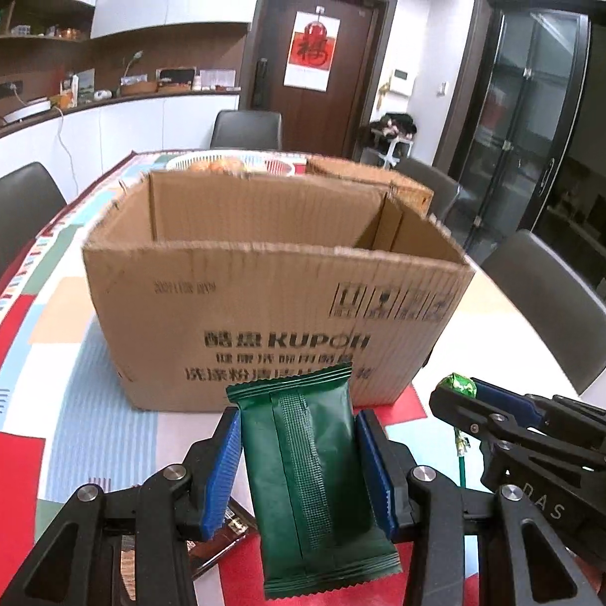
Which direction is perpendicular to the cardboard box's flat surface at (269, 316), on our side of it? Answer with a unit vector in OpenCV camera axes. (0.15, 0.63, -0.76)
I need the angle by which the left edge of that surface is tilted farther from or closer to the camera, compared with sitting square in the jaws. closer to the camera by 8 deg
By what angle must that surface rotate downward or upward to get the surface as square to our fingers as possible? turn it upward by 31 deg
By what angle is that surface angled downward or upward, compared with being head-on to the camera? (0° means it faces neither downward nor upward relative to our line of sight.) downward by 42 deg
